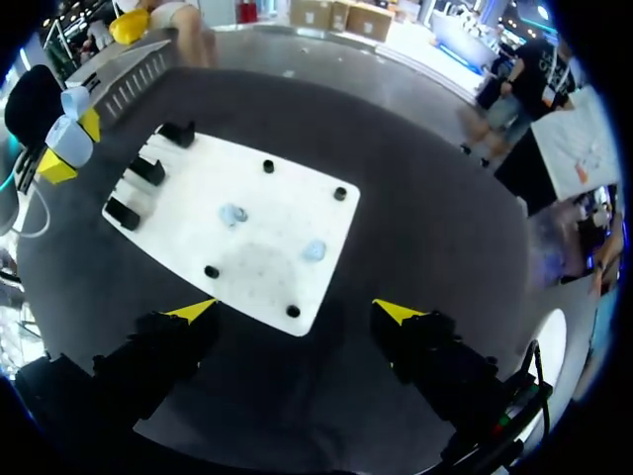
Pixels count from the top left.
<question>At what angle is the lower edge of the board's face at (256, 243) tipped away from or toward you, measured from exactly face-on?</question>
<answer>toward by 15°</answer>
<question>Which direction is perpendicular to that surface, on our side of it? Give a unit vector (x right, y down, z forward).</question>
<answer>(0.12, -0.28, -0.95)</answer>
